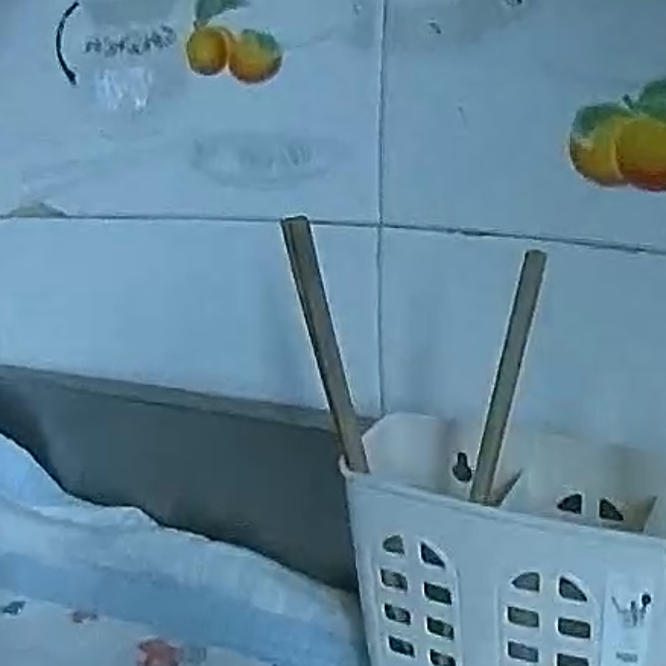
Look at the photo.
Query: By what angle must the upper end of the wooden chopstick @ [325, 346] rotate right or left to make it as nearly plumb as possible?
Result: Turn it right by 12 degrees
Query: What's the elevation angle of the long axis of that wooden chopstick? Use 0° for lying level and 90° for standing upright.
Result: 77 degrees
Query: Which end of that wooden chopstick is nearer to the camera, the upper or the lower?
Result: The upper end
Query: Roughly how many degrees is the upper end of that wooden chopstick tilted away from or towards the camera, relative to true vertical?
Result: Away from the camera by 6 degrees
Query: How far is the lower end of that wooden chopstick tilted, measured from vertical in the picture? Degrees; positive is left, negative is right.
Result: -15
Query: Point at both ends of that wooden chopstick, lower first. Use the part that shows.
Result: [360, 475] and [293, 216]
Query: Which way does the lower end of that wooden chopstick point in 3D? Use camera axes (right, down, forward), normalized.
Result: x=0.25, y=0.95, z=0.18
